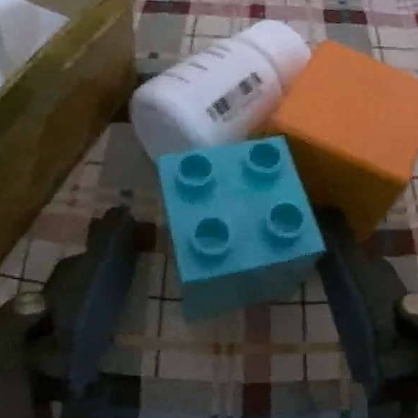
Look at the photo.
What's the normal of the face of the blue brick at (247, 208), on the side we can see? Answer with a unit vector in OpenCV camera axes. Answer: [0.07, -0.37, -0.93]
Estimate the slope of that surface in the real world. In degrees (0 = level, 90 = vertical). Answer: 3 degrees
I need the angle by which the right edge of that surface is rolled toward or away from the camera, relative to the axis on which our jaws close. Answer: 5 degrees away from the camera
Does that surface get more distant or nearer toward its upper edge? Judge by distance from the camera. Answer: more distant
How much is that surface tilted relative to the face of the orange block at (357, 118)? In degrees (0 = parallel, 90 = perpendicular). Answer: 4 degrees
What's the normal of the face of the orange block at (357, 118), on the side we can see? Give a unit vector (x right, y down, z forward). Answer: [0.03, -0.42, -0.91]
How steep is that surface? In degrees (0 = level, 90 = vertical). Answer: 1 degree
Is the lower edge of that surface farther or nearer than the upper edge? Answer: nearer
